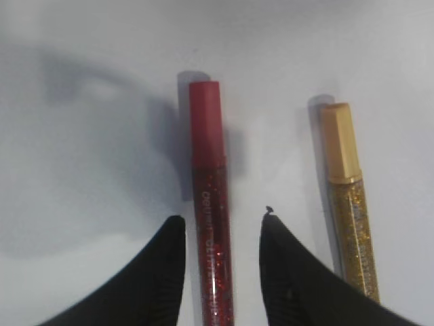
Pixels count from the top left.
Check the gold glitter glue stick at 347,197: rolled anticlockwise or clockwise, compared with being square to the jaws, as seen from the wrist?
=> anticlockwise
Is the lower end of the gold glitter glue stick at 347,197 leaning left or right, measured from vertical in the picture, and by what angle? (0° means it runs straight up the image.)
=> right by 8°
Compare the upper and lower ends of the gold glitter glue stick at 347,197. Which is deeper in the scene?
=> lower
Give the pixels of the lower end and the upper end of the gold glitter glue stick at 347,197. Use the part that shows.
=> 362,301 and 334,104
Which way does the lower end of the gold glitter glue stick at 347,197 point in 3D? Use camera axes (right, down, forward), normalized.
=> [0.23, 0.93, 0.29]
